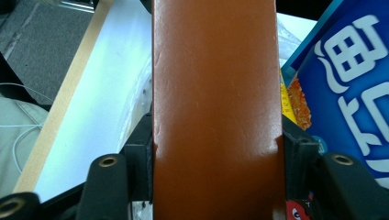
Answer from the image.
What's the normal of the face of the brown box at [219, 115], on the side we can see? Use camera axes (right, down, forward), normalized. (0.03, -0.05, -1.00)
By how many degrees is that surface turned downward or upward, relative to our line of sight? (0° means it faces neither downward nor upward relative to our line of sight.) 1° up
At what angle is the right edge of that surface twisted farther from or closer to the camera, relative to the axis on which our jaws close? 1° farther
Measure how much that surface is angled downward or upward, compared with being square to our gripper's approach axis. 20° up
